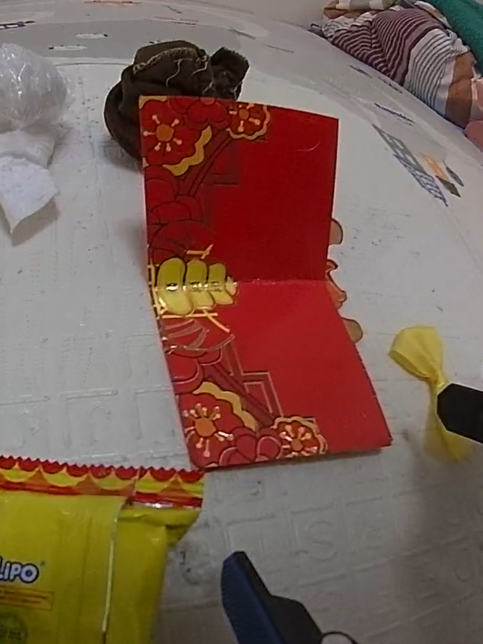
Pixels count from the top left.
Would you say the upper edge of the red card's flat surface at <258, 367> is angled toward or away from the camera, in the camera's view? Away.
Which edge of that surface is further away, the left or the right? Right.
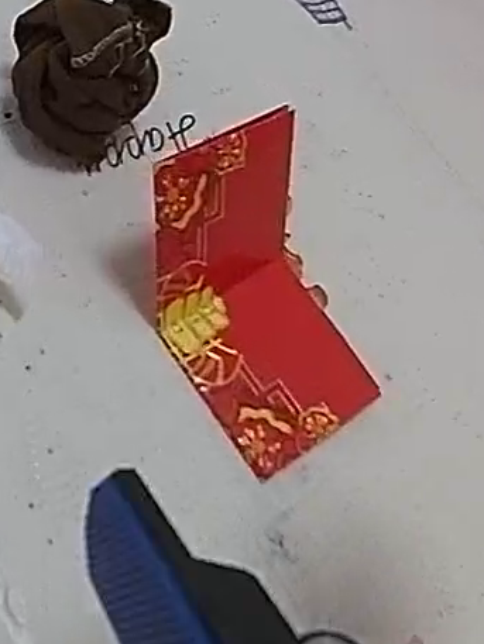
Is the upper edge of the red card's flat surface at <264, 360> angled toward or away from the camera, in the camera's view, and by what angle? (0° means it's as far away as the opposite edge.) Away by 31 degrees.
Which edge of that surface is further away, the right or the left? Right.
